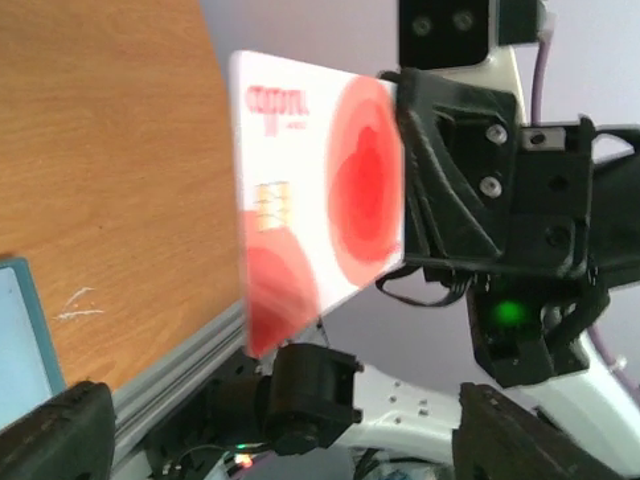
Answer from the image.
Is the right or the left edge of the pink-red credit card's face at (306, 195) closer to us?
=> The left edge
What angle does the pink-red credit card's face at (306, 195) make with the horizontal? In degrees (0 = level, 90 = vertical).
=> 17°
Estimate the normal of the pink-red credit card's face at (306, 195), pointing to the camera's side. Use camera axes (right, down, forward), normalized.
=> (0.89, 0.06, -0.45)
